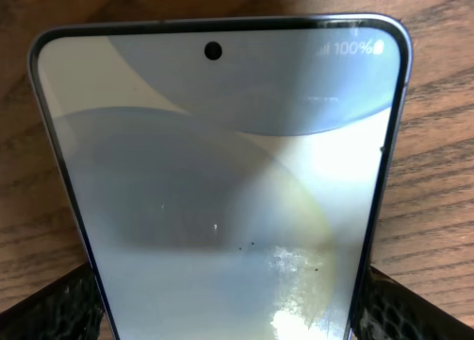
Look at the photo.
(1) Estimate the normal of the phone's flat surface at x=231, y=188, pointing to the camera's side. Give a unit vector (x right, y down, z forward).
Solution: (-0.03, 0.46, -0.89)
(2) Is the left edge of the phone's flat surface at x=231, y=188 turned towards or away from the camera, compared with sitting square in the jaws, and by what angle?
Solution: Away from the camera by 2°.
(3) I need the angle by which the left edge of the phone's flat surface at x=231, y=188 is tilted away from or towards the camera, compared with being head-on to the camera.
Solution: Away from the camera by 3°.
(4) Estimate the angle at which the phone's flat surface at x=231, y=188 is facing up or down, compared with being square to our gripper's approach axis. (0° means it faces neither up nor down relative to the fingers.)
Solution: Down by 1°.
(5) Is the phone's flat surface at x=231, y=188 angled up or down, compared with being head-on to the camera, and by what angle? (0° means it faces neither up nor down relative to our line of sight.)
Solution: Down by 31°.
